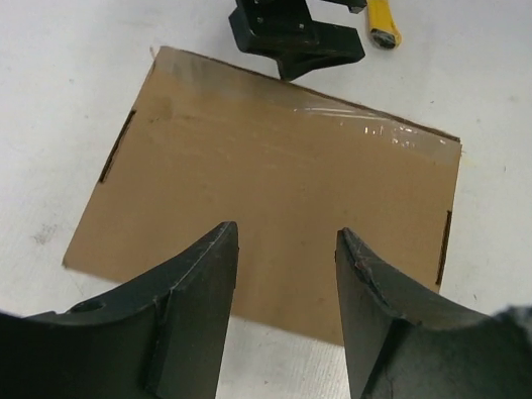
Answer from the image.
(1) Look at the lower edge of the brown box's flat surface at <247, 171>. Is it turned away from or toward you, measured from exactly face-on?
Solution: toward
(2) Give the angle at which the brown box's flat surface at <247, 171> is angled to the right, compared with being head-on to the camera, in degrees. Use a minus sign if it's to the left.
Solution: 1
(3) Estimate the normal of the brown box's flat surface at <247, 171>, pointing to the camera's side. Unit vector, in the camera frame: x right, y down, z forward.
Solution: (0.06, -0.18, -0.98)
